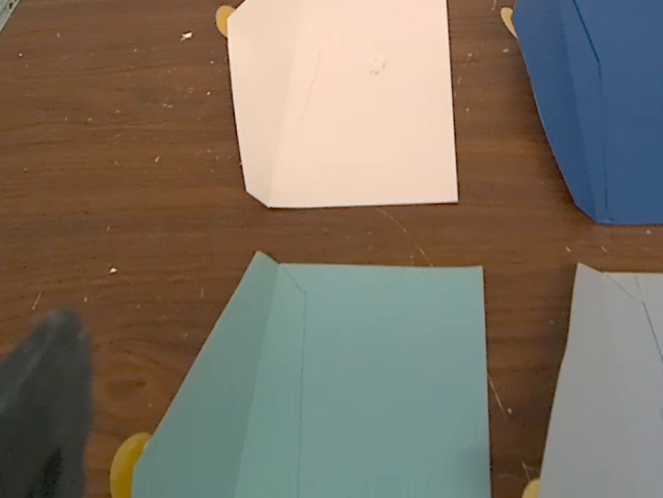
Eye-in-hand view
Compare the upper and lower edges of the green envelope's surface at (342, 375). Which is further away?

The upper edge

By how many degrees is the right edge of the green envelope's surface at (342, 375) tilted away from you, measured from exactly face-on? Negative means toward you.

-9

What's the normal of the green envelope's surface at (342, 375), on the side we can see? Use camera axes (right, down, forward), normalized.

[-0.15, -0.55, -0.82]

